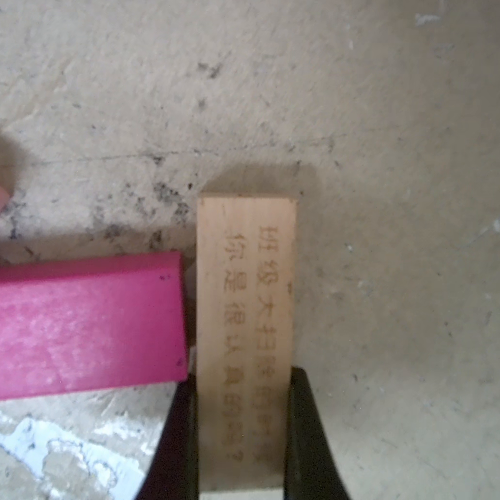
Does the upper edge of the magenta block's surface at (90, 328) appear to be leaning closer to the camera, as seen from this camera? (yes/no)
Yes.
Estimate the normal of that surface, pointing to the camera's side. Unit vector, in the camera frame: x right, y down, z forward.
(0.08, 0.23, -0.97)
